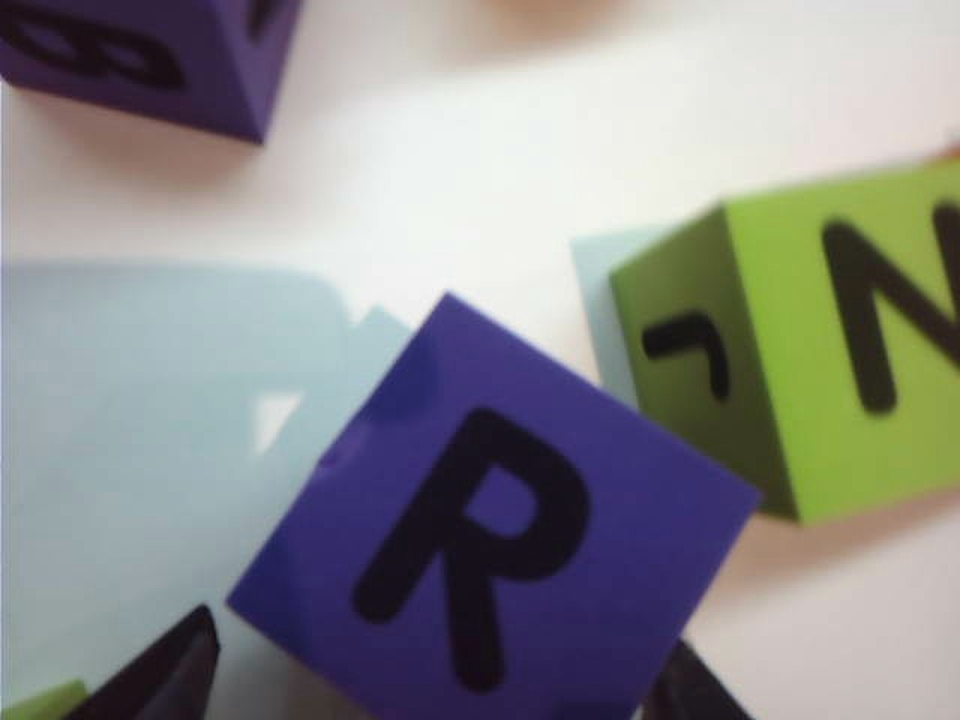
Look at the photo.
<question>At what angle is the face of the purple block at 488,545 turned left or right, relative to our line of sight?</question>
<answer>4 degrees right</answer>
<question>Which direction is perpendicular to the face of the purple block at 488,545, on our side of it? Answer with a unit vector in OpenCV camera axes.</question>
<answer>x=0.06, y=-0.12, z=-0.99</answer>
